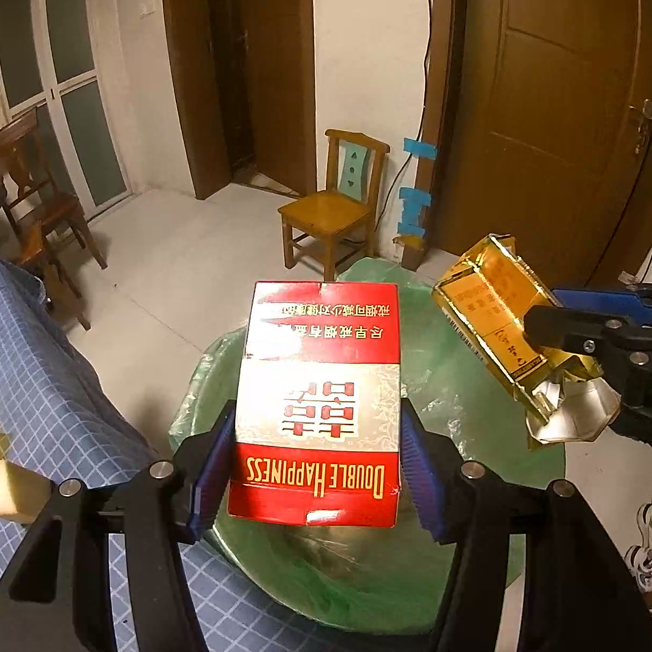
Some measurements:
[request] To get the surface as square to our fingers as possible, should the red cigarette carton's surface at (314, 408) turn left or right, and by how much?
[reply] Turn it 6 degrees right
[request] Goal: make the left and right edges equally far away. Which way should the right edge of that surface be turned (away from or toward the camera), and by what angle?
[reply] Turn it 4 degrees away from the camera
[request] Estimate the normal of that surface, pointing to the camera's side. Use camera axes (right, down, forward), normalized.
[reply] (-0.04, -0.36, -0.93)
